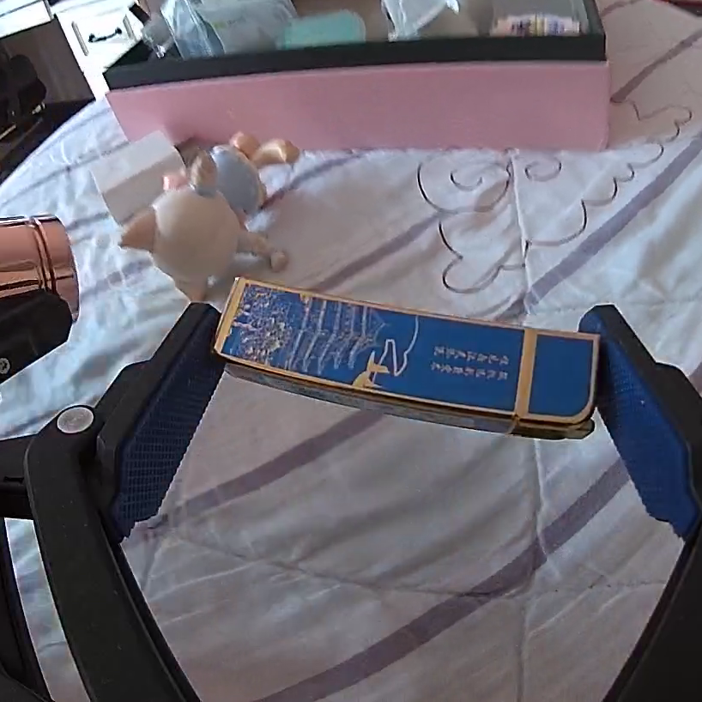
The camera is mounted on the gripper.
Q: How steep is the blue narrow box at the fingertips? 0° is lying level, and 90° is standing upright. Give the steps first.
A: Ends: right (598, 392); left (219, 320)
Axis, left to right (right, down, forward): x=0.95, y=0.21, z=-0.23
Up: x=-0.23, y=-0.53, z=-0.82
Result: 8°
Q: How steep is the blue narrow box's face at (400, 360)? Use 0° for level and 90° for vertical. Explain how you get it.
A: Normal (right, down, forward): x=-0.14, y=-0.35, z=-0.92
Up: x=-0.23, y=-0.53, z=-0.82
Result: 13°
